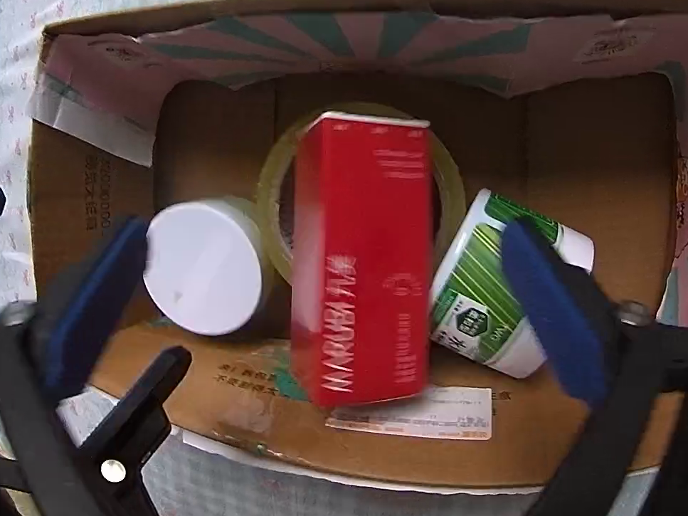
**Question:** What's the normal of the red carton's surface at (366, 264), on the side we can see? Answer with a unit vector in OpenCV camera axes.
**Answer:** (0.21, 0.02, -0.98)

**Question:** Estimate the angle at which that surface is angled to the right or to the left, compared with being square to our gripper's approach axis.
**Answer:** right by 10 degrees

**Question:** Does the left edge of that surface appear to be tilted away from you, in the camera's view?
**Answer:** no

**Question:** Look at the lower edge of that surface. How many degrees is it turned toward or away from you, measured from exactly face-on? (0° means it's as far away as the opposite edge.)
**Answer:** away by 2 degrees

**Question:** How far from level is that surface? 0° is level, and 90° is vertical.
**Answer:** 31 degrees

